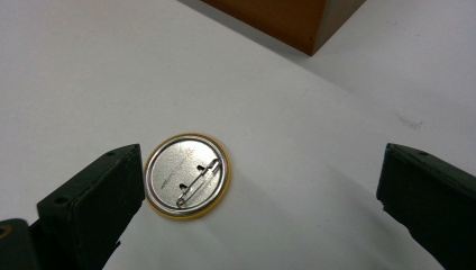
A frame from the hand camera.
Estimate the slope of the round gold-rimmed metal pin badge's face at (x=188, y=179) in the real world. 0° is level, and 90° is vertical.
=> 1 deg
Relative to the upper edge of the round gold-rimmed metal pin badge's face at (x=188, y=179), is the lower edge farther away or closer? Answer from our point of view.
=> closer
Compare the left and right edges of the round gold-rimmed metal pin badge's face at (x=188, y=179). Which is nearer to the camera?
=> right
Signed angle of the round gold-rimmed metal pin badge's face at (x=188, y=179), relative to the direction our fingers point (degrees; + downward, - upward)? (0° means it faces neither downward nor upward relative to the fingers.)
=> -45
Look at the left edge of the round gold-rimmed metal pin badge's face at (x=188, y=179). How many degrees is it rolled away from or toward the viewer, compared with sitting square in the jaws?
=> 6 deg away
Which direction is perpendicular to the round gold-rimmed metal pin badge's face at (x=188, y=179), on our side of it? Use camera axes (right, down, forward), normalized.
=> (-0.10, -0.45, -0.89)
